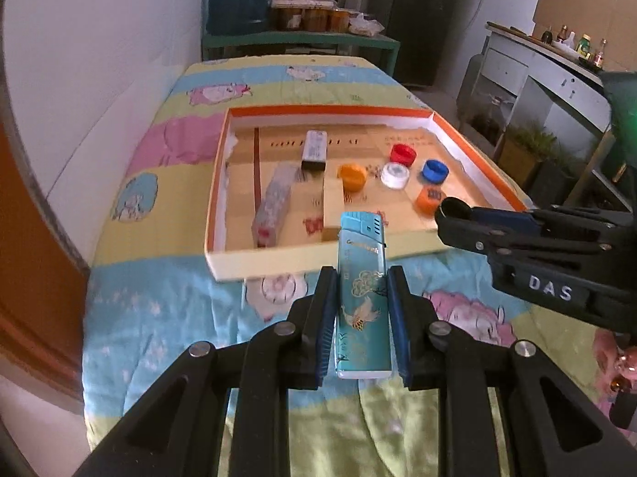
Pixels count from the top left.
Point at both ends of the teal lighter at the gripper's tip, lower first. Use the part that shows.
<362, 379> and <364, 212>
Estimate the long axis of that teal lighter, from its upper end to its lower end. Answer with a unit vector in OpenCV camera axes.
[-0.10, 0.84, -0.53]
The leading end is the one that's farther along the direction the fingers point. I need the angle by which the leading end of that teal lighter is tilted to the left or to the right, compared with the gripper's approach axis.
Right by 1 deg.
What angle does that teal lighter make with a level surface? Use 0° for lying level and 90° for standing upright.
8 deg.
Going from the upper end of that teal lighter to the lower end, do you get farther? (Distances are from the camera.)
No.
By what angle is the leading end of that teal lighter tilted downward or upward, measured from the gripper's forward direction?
Up by 35 deg.
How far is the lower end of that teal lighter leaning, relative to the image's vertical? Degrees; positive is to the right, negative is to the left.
0
